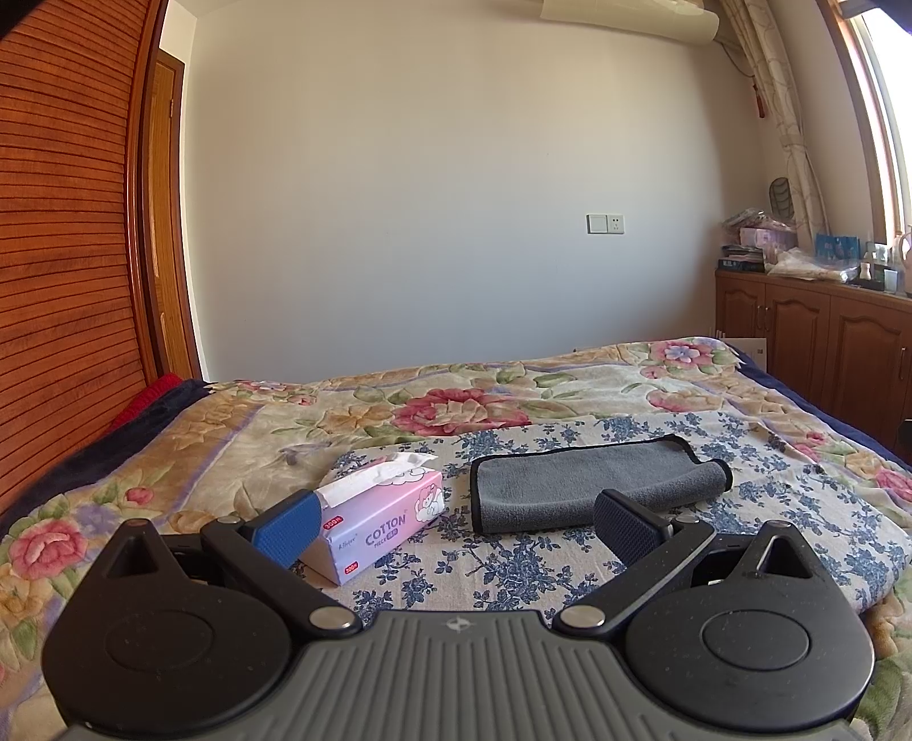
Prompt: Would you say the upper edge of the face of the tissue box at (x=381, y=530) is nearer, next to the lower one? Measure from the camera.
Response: Yep.

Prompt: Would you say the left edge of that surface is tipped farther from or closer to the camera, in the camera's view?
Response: Closer to the camera.

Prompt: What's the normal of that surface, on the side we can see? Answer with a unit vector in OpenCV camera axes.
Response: [0.79, 0.07, -0.61]

